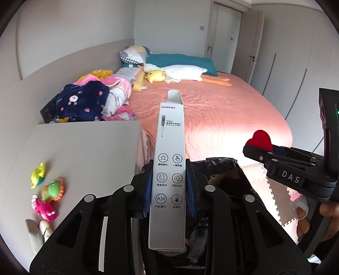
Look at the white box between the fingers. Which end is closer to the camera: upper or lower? Lower.
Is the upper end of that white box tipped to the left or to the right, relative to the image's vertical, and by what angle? Right by 1 deg.
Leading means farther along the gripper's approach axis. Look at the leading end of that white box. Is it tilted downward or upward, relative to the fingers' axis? Up.
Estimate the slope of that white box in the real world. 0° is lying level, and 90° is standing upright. 15 deg.
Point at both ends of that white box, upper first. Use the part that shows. (171,90) and (167,251)
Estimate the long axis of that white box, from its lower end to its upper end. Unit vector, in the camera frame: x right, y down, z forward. x=0.02, y=-0.87, z=0.49
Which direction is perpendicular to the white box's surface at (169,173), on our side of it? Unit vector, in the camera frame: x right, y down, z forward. x=0.12, y=-0.48, z=-0.87
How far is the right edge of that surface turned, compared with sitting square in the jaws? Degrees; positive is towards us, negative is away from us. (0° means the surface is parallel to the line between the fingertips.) -6
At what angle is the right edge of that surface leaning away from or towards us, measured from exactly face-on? Away by 7 deg.
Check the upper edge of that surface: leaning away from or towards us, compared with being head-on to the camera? Away.
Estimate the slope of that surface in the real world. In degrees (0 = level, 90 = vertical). 15 deg.
